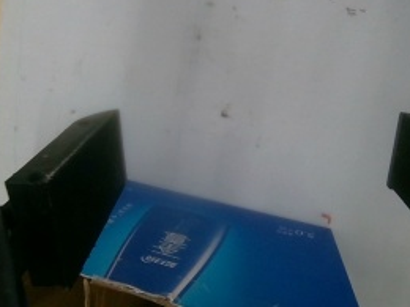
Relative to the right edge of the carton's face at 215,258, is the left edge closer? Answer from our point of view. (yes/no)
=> Yes.
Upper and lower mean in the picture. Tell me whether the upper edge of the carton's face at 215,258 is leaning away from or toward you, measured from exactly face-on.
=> Away.
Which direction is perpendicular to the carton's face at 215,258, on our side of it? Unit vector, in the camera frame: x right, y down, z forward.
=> [0.18, -0.96, -0.21]
